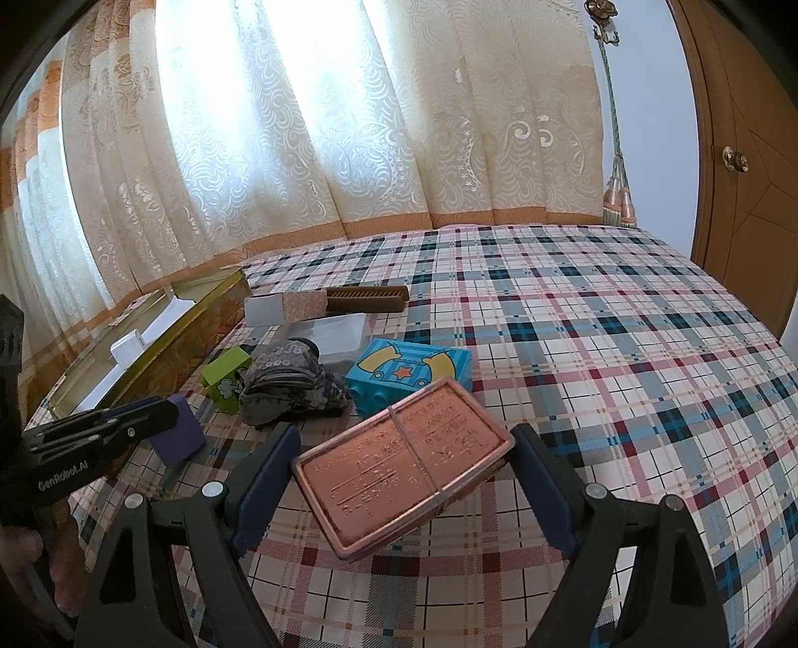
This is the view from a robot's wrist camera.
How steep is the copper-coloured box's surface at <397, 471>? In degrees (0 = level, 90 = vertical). 10°
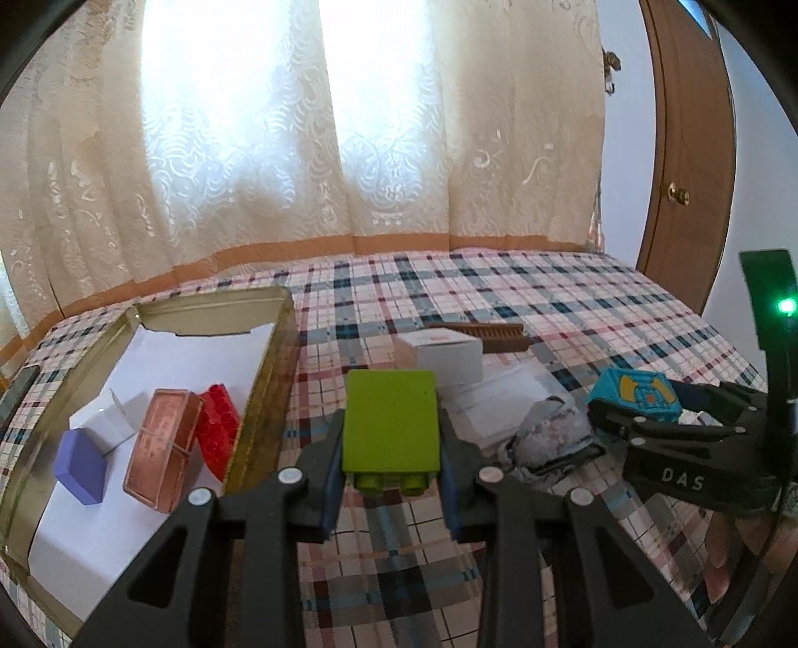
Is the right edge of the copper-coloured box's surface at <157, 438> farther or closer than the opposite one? Closer
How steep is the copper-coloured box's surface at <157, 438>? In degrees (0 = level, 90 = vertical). 18°
